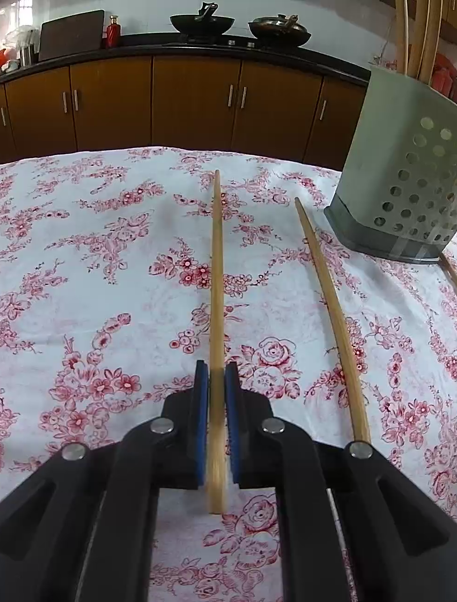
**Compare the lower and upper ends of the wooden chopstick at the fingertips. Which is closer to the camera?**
lower

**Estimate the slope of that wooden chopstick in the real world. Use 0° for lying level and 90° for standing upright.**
0°

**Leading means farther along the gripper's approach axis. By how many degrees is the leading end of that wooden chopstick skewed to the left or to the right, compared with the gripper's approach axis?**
right by 1°

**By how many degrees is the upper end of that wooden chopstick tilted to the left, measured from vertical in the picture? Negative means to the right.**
0

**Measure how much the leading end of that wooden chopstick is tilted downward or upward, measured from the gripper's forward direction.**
up by 36°

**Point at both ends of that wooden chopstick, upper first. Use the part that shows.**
(217,169) and (216,513)

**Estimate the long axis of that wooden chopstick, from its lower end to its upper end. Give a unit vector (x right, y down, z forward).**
(-0.02, -0.78, 0.63)

